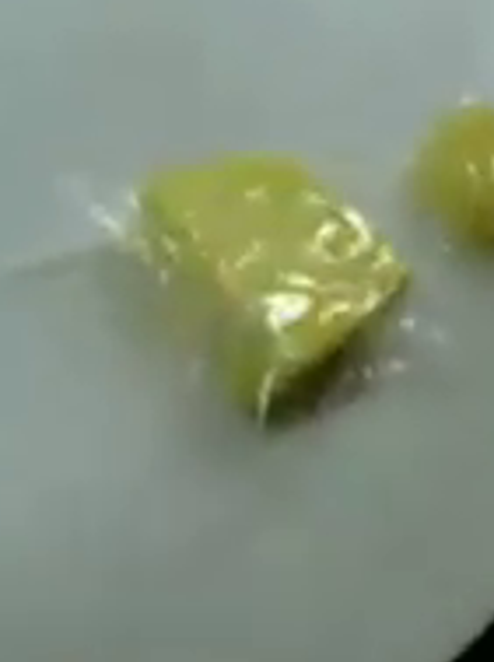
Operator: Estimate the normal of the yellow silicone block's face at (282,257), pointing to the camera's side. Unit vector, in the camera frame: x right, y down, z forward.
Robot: (0.33, -0.56, -0.76)
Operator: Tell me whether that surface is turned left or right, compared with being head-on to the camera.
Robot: Right.
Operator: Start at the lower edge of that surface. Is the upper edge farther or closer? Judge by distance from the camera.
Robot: Farther.
